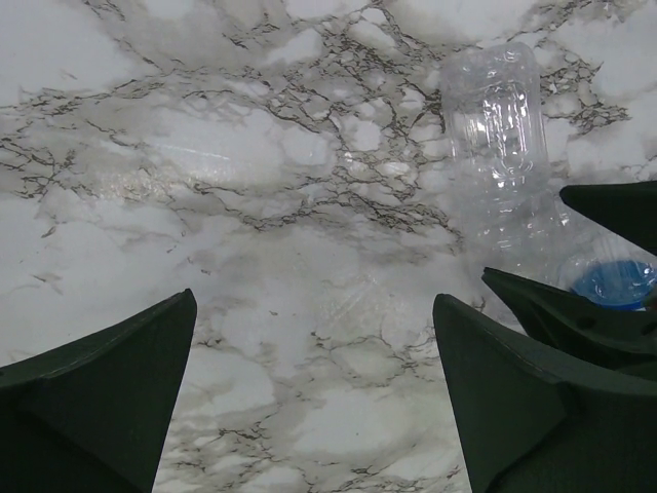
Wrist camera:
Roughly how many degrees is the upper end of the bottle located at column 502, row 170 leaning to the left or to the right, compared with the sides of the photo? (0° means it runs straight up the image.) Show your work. Ends: upper column 491, row 44; lower column 512, row 286
Result: 5 degrees left
